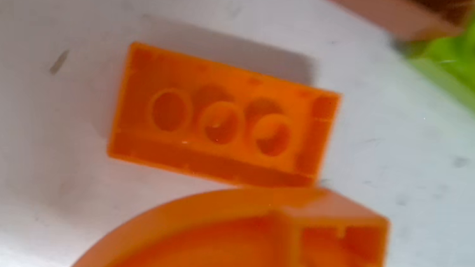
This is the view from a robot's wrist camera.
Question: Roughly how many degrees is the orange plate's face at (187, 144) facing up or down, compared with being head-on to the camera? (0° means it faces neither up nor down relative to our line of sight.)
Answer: down by 4 degrees

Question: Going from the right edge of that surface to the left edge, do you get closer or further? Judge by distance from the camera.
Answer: closer

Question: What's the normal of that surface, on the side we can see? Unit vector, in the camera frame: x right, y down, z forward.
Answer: [0.37, 0.04, -0.93]

